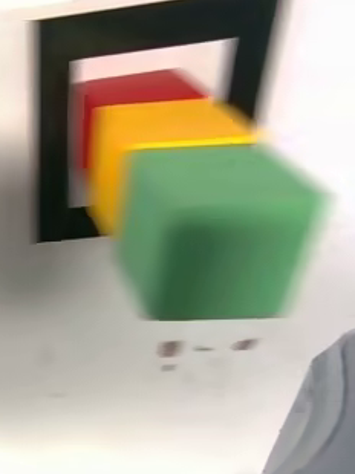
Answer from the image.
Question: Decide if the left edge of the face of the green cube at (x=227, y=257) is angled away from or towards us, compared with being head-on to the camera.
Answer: towards

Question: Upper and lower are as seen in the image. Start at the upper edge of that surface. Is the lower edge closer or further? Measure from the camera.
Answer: further

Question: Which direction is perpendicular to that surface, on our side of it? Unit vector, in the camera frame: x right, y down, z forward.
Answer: x=0.30, y=0.49, z=-0.82

